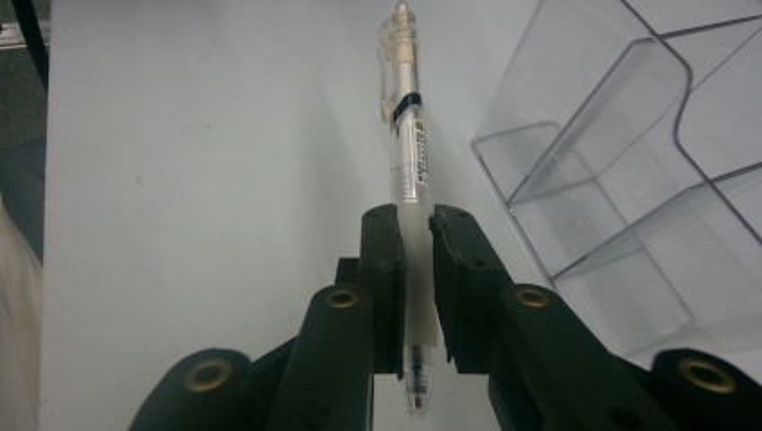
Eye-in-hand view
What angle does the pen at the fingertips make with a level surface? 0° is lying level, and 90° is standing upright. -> 5°
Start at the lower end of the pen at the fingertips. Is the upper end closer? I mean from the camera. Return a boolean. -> false
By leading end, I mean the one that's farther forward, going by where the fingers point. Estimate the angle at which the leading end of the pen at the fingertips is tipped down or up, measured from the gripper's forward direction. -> up by 49°
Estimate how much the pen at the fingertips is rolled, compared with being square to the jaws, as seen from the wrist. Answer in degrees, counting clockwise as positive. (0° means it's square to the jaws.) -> -3
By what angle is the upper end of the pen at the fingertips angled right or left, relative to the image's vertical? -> left by 4°
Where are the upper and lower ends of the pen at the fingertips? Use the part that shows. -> <396, 3> and <428, 417>
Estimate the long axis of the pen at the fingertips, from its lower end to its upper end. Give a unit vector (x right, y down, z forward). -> [-0.04, -0.92, 0.39]
